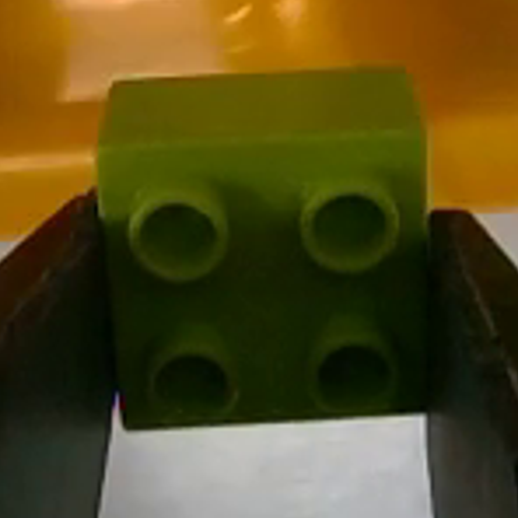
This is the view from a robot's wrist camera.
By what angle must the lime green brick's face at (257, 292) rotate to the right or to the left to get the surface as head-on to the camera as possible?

0 degrees.

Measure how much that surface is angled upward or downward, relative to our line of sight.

Down by 27 degrees.

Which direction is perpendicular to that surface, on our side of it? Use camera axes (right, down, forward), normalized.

(0.00, 0.44, -0.90)

